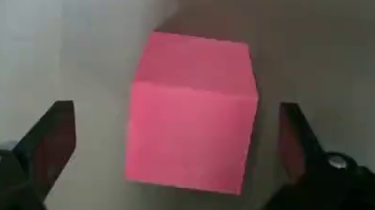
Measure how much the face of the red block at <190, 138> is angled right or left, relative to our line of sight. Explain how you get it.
Normal (right, down, forward): (-0.06, 0.52, -0.86)
Result: Left by 4 deg.
